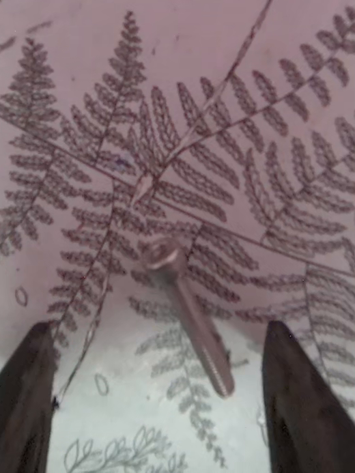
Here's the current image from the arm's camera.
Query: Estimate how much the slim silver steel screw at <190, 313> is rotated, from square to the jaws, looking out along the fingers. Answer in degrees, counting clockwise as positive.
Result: -27
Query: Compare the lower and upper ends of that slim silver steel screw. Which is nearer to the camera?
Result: upper
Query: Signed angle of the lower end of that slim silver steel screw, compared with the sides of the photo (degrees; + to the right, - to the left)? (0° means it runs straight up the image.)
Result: 27
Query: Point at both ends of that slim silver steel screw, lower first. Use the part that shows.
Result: <231, 394> and <153, 242>
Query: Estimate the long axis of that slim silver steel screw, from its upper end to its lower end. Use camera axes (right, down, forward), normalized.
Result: [0.44, 0.78, 0.45]
